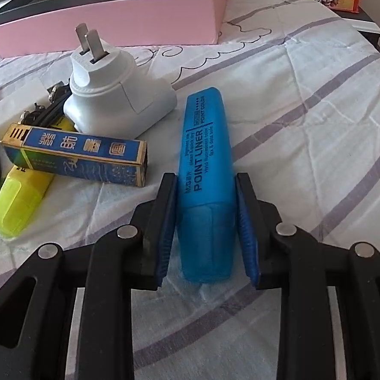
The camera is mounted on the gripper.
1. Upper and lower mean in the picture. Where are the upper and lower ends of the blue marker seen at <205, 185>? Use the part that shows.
<204, 87> and <207, 282>
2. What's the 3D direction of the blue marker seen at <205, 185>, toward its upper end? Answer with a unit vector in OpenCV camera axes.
x=0.03, y=-0.85, z=0.53
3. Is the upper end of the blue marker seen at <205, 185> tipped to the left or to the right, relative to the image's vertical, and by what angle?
left by 1°
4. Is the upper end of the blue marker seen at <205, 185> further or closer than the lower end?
further
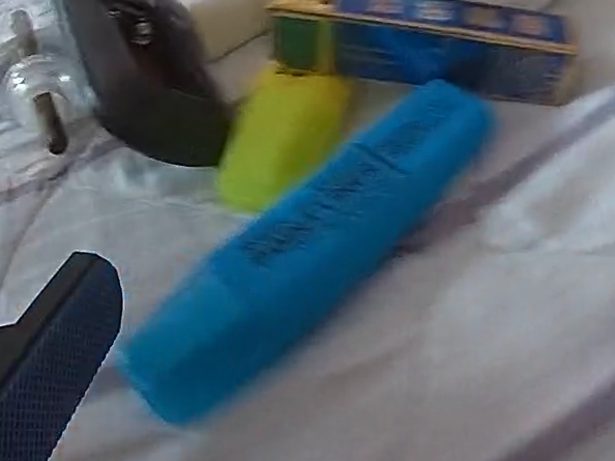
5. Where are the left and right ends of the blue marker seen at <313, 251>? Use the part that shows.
<146, 401> and <476, 94>
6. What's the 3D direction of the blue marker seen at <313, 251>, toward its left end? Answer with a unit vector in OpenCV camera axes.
x=-0.70, y=0.64, z=-0.32
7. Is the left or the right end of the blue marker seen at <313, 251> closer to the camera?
left
